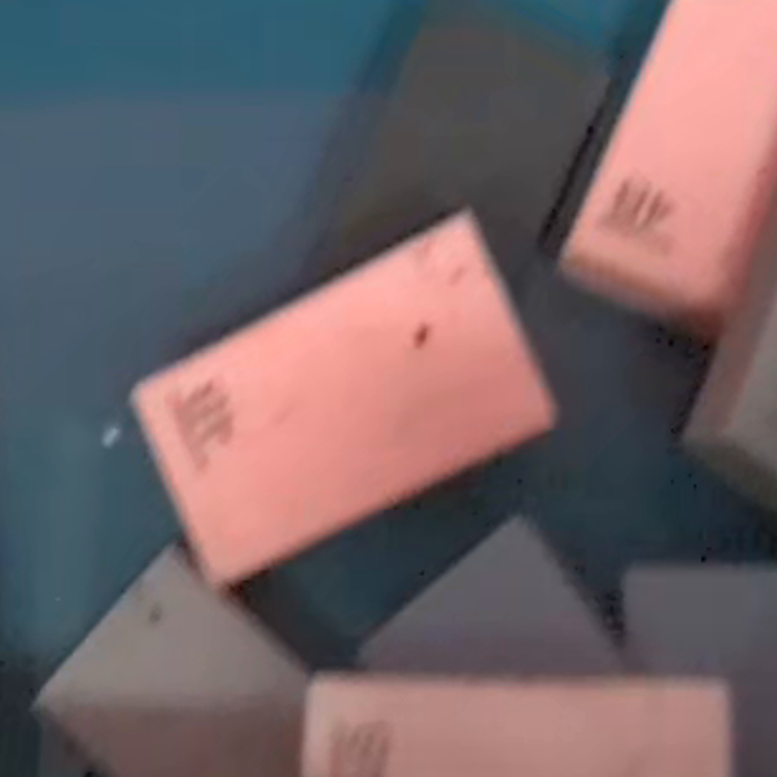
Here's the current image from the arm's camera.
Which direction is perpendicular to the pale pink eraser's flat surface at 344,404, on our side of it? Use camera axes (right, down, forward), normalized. (-0.09, -0.05, -1.00)
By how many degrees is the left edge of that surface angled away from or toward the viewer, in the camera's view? Away by 7°.
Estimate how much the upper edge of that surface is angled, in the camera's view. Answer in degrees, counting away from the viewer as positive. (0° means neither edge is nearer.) 2
